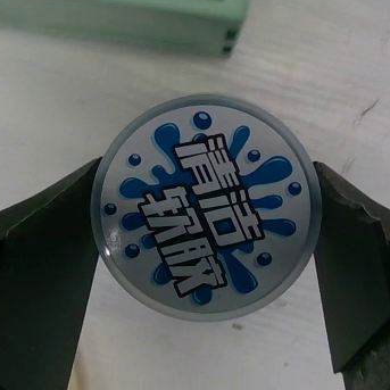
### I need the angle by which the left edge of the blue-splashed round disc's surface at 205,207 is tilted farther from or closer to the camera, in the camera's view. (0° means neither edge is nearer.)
1° farther.

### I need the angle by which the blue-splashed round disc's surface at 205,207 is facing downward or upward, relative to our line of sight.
14° down.

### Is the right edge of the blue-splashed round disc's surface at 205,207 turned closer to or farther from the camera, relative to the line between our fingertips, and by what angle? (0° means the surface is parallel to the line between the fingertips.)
1° farther.

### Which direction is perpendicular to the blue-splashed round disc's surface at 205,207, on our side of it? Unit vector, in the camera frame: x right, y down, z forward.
x=-0.05, y=0.21, z=-0.98

